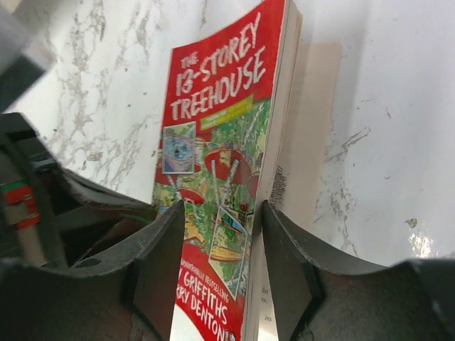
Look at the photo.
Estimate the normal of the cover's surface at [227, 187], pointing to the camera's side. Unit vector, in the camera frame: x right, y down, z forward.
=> [-0.73, -0.07, -0.67]
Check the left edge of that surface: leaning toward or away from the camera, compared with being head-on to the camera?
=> Away
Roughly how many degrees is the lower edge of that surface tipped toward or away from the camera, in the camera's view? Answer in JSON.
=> {"direction": "toward", "degrees": 2}
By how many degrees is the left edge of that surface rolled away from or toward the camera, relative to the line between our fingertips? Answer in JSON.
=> {"direction": "away", "degrees": 48}
